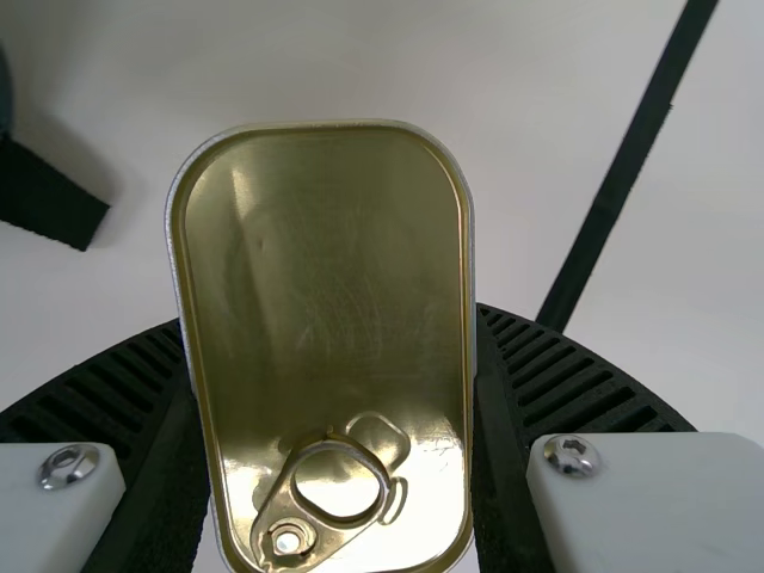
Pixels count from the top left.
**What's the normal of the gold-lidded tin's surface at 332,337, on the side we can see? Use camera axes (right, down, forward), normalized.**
x=0.08, y=0.11, z=-0.99

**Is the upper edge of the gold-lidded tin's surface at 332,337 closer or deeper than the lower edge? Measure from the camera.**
closer

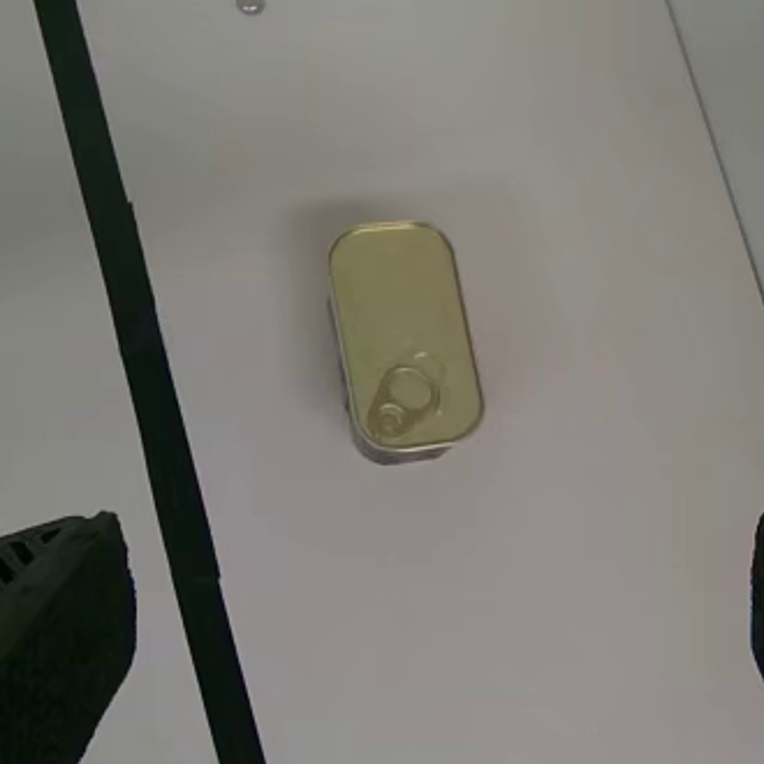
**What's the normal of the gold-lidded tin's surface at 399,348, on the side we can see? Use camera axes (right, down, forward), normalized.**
x=0.08, y=-0.23, z=-0.97

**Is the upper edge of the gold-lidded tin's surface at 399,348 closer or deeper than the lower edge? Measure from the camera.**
deeper

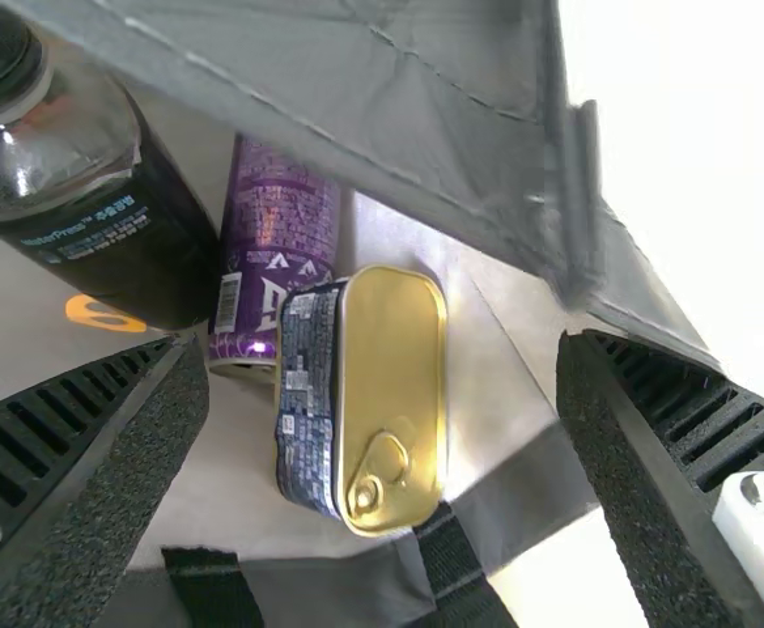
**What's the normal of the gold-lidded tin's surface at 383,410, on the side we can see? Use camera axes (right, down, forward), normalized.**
x=0.71, y=-0.15, z=-0.69

